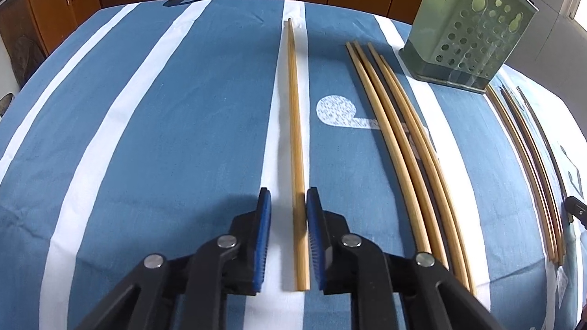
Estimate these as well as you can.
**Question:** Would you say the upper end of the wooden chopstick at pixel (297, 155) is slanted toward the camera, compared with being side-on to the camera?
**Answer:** no

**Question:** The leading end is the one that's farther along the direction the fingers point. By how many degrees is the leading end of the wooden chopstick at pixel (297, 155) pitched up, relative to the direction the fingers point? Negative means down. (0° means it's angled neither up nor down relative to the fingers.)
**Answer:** 37

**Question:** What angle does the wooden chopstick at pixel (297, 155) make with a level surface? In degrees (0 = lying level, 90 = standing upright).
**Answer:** 0°

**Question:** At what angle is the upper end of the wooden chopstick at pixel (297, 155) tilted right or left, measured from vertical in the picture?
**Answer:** left by 3°

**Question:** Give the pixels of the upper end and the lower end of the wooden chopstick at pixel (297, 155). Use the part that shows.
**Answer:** (289, 18) and (302, 290)

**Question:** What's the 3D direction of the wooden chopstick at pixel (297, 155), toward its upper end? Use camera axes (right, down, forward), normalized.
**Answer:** [-0.03, -0.86, 0.51]

